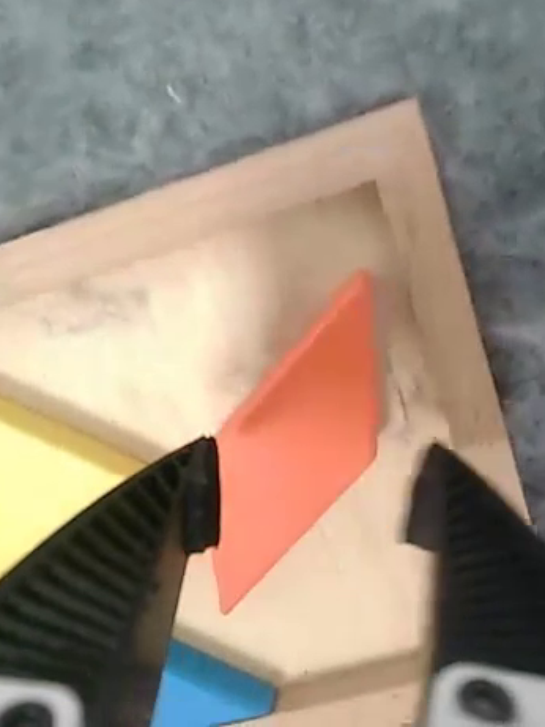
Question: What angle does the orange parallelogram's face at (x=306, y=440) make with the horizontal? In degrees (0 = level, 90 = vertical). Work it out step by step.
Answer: Normal (right, down, forward): x=0.08, y=0.25, z=-0.96
Up: x=-0.08, y=0.30, z=-0.95
Result: 9 degrees.

